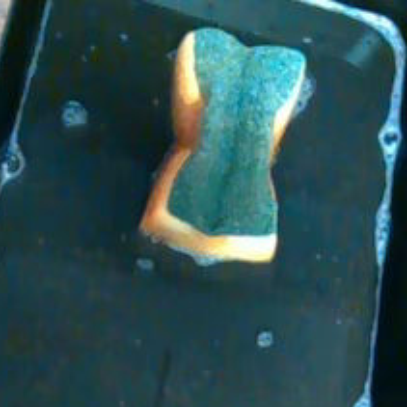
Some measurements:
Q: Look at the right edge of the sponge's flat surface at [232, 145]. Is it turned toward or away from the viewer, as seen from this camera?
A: away
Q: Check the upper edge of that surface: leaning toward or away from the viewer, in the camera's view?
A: away
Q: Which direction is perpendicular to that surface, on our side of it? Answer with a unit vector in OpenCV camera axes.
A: (0.16, -0.36, -0.92)
